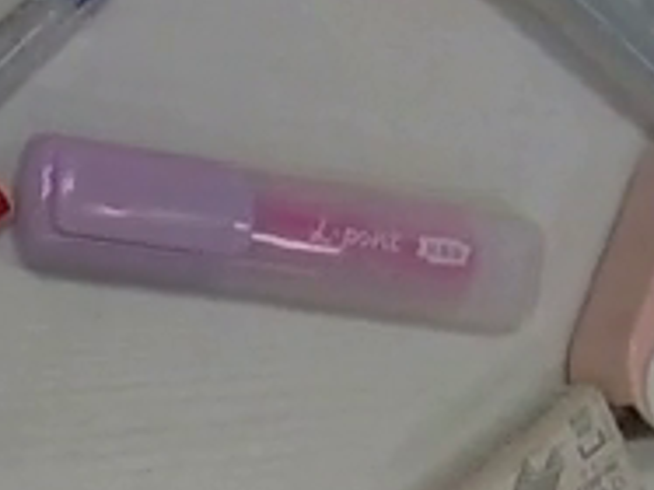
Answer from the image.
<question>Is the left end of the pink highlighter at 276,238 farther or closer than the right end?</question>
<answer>closer</answer>
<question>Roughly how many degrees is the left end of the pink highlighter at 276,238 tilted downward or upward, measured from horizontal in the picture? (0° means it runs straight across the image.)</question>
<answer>8 degrees upward</answer>
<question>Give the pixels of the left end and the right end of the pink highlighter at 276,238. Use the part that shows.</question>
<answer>16,201 and 541,277</answer>
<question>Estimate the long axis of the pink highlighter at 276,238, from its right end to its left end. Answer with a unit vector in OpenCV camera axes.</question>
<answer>[-0.88, -0.14, -0.45]</answer>
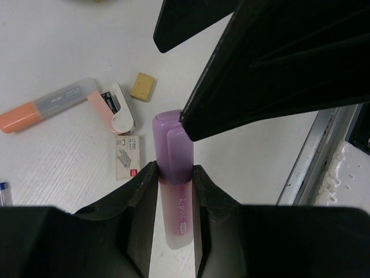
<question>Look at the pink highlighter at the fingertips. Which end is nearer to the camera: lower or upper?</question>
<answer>the upper end</answer>
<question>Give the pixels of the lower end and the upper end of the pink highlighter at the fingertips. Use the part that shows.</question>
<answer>182,248 and 169,110</answer>
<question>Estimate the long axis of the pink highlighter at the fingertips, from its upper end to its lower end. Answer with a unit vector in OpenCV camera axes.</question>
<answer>[0.05, 0.83, 0.55]</answer>
